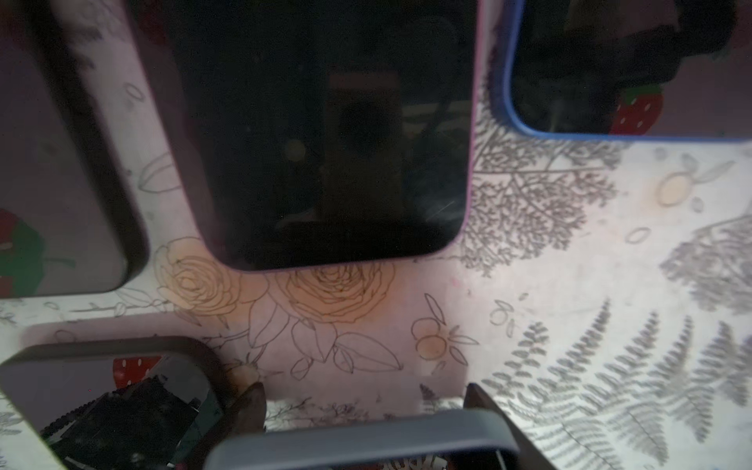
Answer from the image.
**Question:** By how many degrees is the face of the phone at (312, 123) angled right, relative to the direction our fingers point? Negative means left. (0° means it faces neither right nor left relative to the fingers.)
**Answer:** -1

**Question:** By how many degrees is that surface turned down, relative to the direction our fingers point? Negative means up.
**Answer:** -3

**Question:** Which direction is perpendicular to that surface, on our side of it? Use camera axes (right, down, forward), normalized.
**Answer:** (0.04, 0.36, -0.93)

